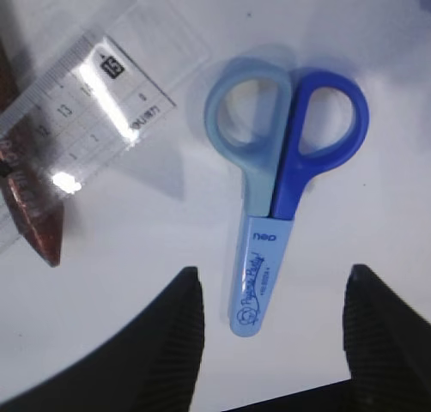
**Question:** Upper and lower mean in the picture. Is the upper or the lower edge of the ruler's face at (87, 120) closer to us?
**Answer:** upper

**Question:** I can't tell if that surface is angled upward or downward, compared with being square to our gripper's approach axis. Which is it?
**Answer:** down

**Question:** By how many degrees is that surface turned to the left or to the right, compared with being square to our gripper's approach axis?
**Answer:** left by 2 degrees

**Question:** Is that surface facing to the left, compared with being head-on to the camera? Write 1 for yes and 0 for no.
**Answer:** 1

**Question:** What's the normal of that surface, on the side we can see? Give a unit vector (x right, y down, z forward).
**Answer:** x=-0.13, y=0.57, z=-0.81

